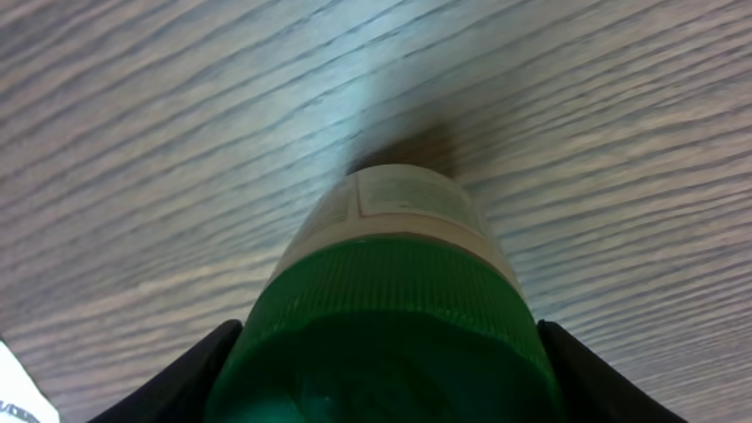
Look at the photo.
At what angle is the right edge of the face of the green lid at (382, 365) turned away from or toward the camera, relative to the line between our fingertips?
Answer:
away by 3°
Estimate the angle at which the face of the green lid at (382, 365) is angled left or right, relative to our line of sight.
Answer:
right by 1°
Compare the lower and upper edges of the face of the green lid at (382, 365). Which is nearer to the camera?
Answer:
upper
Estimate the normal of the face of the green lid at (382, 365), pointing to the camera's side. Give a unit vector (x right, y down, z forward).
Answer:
(-0.01, 0.21, -0.98)
